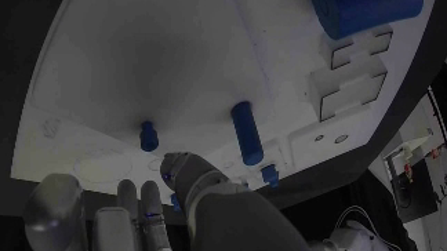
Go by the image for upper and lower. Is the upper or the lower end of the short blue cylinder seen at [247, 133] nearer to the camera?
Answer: The lower end.
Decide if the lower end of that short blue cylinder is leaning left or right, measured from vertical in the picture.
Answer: Right.
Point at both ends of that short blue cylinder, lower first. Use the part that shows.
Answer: [255, 164] and [238, 103]
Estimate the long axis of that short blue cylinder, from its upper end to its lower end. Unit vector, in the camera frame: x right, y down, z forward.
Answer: [0.27, 0.85, -0.46]
